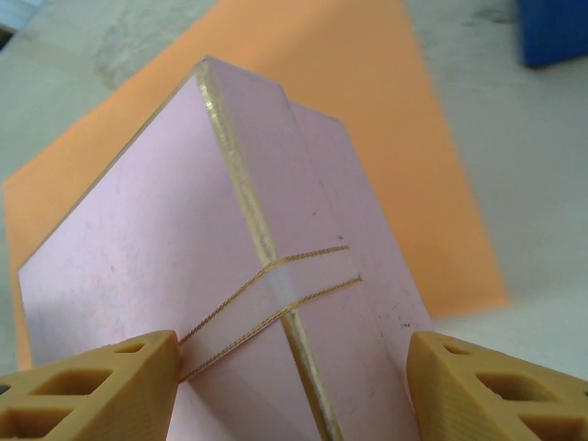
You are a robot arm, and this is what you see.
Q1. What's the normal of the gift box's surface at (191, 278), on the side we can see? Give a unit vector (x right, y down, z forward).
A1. (-0.57, 0.04, -0.82)

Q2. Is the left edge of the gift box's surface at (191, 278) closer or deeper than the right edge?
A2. deeper

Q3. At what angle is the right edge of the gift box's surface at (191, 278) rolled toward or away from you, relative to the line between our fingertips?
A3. toward me by 34 degrees

